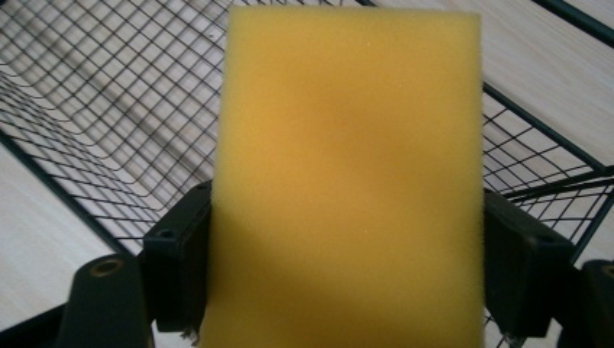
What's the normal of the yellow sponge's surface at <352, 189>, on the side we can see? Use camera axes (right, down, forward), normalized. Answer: [-0.02, -0.04, -1.00]
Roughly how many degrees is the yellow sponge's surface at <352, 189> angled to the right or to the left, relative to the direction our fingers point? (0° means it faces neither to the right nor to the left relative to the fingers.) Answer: To the left by 2°
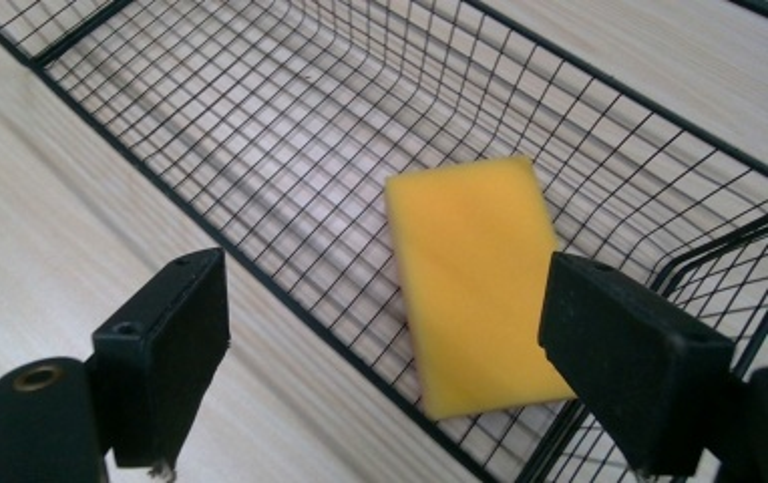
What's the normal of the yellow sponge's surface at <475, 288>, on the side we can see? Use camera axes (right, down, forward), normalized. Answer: [0.03, -0.34, -0.94]
